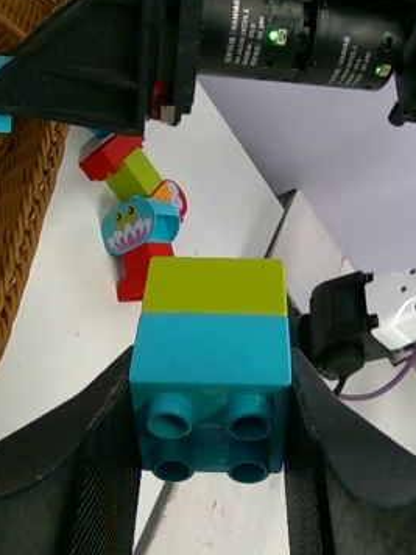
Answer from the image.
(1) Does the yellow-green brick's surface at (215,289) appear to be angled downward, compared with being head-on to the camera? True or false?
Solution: False
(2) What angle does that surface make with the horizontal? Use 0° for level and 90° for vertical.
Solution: 55 deg
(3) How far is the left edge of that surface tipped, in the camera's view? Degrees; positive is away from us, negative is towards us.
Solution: 1
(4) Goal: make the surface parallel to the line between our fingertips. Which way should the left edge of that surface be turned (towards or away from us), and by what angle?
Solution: 0 deg
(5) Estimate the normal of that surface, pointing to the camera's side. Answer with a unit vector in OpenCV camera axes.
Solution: x=-0.02, y=-0.75, z=-0.66
